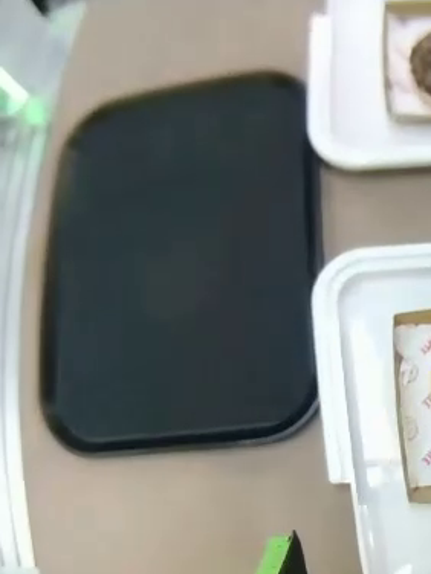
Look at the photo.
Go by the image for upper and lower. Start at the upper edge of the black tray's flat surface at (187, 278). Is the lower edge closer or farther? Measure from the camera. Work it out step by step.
Normal (right, down, forward): x=-0.29, y=-0.30, z=-0.91
Result: closer
